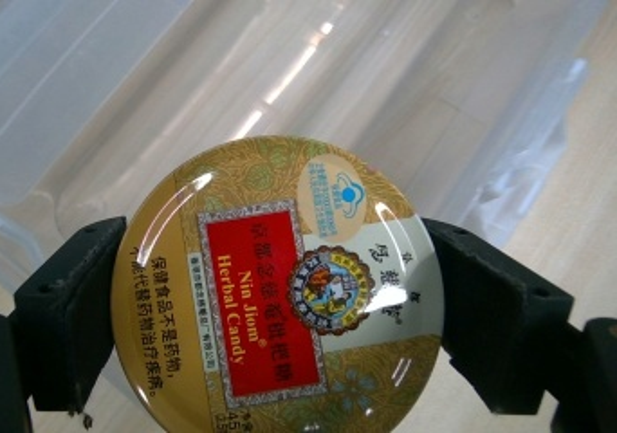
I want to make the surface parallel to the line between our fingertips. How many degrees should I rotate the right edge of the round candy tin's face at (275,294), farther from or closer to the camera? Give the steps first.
Normal (right, down, forward): (0.18, -0.10, -0.98)
Line between the fingertips: (0.98, 0.00, 0.18)
Result: 0 deg
